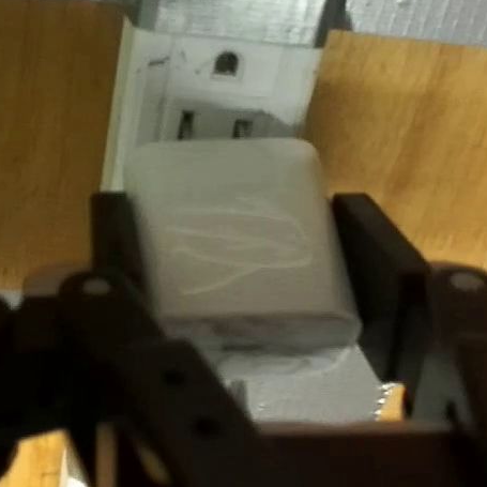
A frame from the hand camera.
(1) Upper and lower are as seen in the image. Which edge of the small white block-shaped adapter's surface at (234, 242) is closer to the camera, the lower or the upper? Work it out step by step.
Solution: Normal (right, down, forward): (0.10, -0.57, -0.81)
Result: The lower edge.
